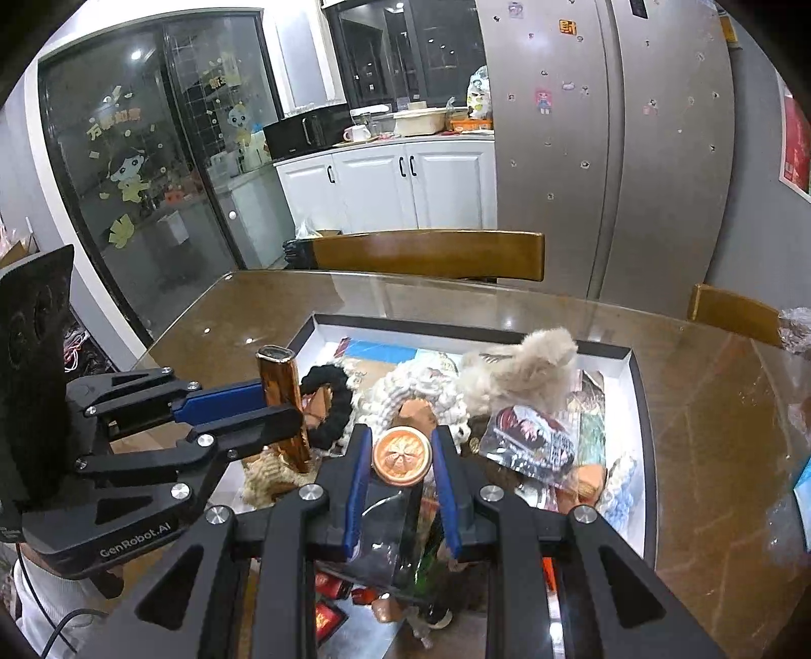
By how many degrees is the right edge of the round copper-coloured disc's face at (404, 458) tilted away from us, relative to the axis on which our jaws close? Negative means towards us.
-7
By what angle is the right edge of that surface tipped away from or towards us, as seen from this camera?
6° towards us
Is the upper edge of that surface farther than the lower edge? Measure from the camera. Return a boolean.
True
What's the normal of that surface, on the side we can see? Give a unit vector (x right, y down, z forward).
[-0.09, -0.53, -0.84]
